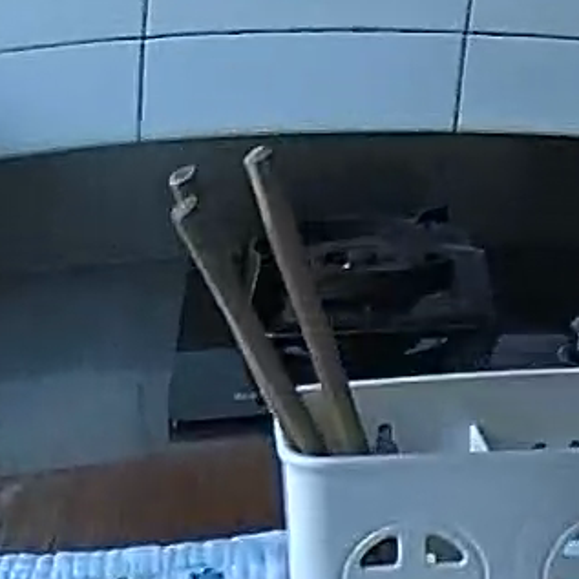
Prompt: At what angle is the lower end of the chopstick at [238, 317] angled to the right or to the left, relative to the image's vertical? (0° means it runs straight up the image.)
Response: 28° right

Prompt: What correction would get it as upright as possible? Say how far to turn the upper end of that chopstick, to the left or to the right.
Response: turn it 24° right

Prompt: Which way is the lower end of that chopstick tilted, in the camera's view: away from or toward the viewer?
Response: away

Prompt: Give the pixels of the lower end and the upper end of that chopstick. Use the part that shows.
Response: [315, 457] and [166, 176]

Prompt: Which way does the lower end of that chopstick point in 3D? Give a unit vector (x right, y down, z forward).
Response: x=0.37, y=0.74, z=0.55

